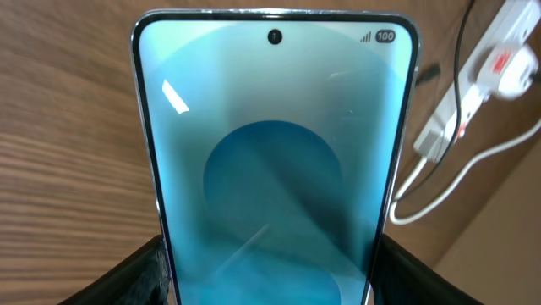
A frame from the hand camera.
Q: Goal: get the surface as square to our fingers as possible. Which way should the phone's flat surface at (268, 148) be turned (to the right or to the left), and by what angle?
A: turn it right by 1 deg
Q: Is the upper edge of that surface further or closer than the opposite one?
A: closer
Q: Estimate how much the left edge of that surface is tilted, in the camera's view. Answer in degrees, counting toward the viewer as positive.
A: -2
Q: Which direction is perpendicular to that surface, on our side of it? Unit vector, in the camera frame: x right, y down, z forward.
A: (-0.02, 0.37, -0.93)
